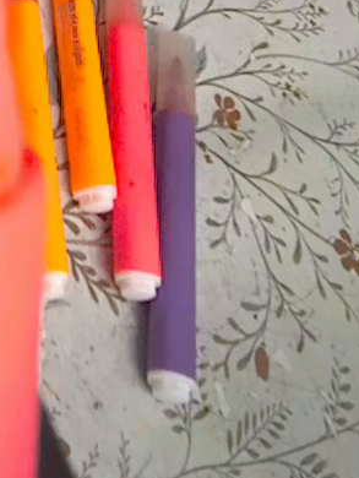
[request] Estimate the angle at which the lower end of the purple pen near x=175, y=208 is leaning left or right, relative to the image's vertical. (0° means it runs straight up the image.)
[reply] 0 degrees
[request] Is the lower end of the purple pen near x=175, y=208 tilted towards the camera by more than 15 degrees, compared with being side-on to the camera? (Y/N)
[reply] Y
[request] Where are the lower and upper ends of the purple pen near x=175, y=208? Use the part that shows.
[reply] x=175, y=406 and x=175, y=29
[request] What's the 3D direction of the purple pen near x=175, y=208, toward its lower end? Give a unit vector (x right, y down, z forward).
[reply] (-0.04, 0.91, -0.42)
